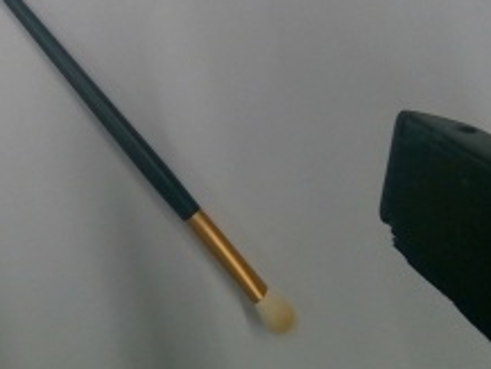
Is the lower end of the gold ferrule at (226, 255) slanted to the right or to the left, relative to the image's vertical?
To the right.
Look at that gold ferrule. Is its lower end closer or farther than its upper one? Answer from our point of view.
Farther.
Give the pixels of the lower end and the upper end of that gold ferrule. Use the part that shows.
(261, 297) and (193, 215)
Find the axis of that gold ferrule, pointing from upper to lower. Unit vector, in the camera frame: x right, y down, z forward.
x=0.63, y=0.76, z=0.17
